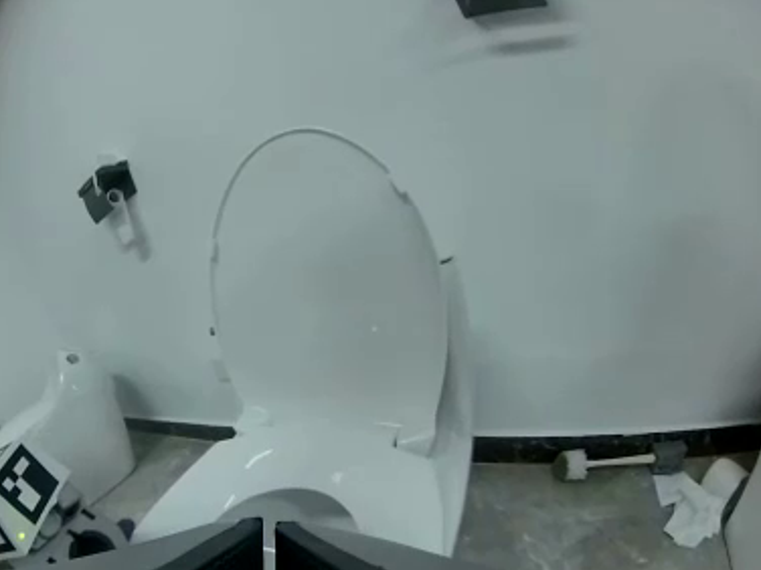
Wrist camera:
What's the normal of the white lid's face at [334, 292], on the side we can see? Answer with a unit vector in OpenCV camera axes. (-0.24, 0.05, -0.97)
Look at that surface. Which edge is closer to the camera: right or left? The right edge
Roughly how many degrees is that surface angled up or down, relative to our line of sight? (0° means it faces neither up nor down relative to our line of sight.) 5 degrees down
